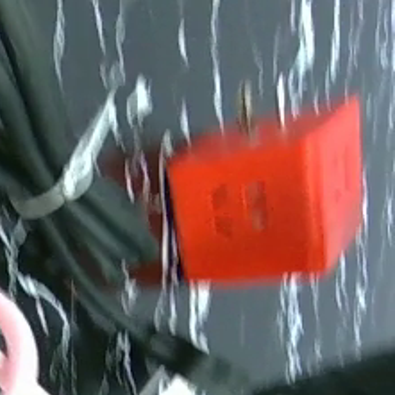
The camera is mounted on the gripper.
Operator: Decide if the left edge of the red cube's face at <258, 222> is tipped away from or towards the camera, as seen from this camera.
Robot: away
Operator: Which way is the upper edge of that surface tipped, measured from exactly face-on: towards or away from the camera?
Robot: towards
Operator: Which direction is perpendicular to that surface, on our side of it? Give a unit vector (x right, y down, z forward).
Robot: [-0.38, 0.28, -0.88]
